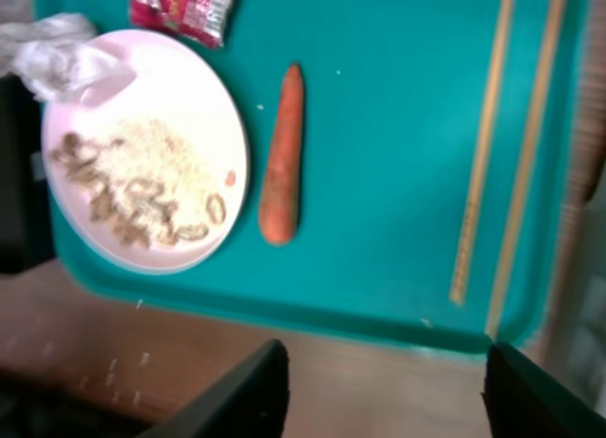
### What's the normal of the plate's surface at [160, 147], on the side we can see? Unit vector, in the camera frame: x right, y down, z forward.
(-0.37, 0.17, -0.91)

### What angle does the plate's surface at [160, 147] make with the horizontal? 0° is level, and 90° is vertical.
2°

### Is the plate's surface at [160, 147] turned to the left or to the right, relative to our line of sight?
Left

